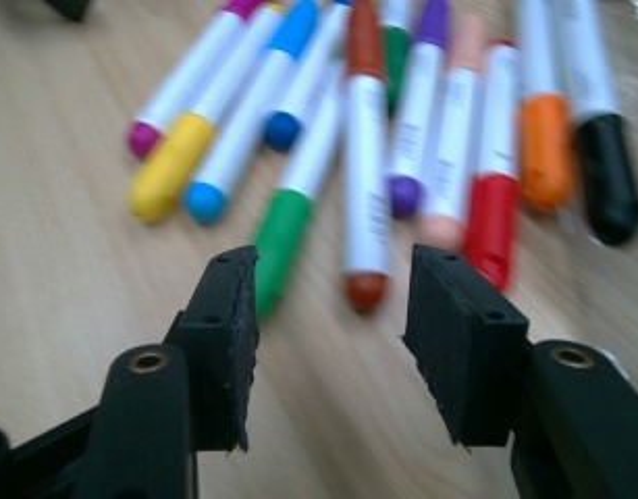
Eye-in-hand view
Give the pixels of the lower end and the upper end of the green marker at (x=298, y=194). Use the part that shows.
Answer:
(x=252, y=317) and (x=347, y=64)
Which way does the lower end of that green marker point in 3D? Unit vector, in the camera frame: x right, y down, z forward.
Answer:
(-0.26, 0.82, -0.50)
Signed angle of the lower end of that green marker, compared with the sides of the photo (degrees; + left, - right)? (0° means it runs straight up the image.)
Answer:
20
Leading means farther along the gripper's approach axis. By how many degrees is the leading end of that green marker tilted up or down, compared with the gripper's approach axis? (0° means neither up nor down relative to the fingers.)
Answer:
up by 41 degrees
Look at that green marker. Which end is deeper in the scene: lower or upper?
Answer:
the upper end
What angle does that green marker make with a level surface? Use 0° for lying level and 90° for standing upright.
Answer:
1 degree
